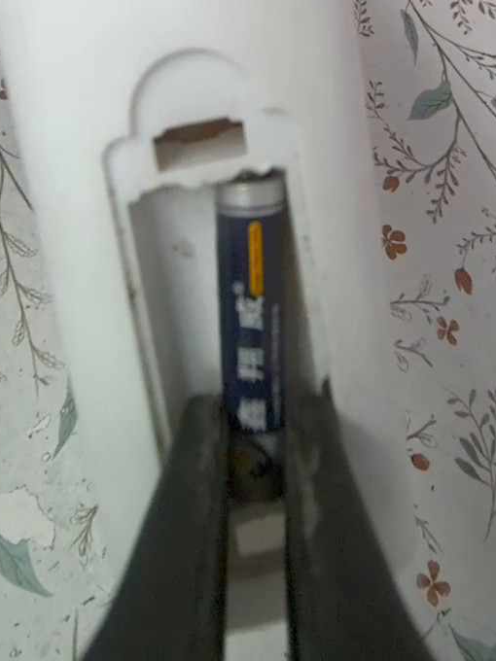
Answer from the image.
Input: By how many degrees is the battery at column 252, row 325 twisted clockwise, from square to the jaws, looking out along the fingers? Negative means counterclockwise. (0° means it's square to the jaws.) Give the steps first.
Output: Ends: upper column 248, row 174; lower column 257, row 501
Axis, lower to upper (right, down, forward): (-0.03, -0.88, -0.48)
Fingers: (0.00, -0.74, 0.67)
Result: -1
